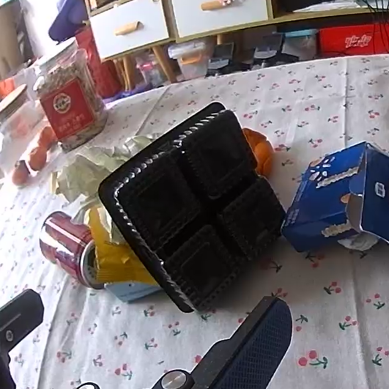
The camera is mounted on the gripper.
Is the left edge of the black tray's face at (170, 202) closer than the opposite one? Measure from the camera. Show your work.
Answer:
Normal (right, down, forward): (0.35, 0.06, -0.94)
Result: yes
